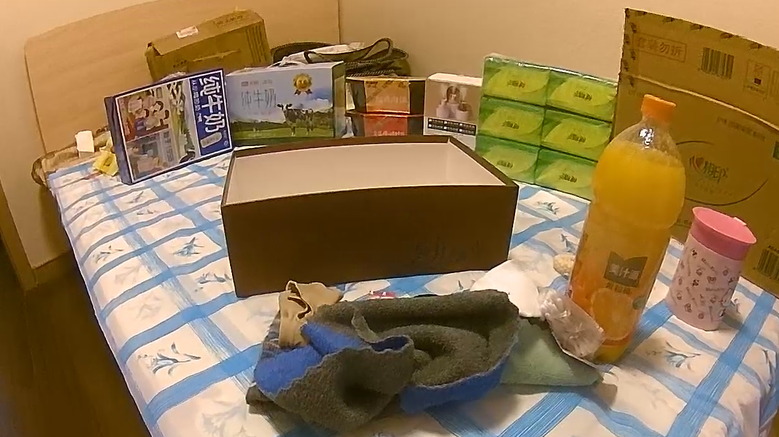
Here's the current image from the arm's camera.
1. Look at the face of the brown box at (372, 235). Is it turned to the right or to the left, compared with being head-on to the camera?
right
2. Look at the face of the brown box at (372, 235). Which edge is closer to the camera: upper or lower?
upper
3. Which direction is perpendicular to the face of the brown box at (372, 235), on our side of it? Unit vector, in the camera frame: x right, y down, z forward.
(0.23, 0.39, -0.89)
